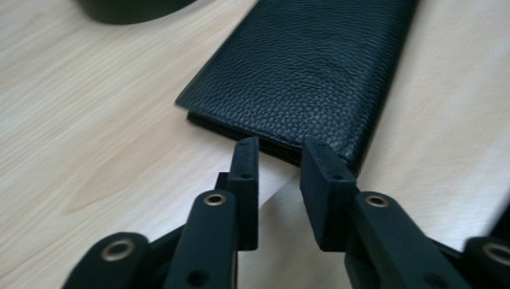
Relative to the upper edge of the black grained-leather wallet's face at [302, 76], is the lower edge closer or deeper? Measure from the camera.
Closer.
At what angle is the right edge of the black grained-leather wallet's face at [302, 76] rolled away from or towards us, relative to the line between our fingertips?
Towards by 8°.
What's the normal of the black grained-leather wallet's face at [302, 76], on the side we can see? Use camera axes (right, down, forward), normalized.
[-0.15, -0.50, -0.85]
